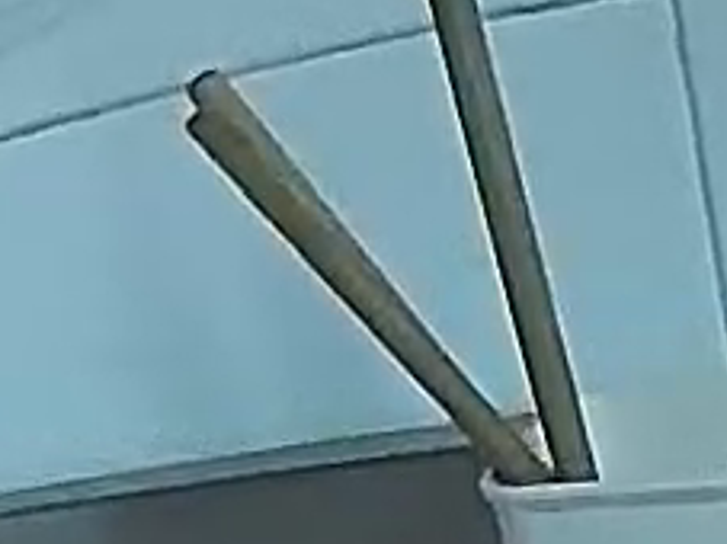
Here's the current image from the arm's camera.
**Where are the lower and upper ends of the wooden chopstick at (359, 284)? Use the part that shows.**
(531, 485) and (189, 85)

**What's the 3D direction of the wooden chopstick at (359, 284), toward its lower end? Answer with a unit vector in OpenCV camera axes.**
(0.63, 0.75, 0.22)

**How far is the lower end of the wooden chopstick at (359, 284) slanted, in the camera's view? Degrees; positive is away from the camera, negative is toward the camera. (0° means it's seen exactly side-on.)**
13

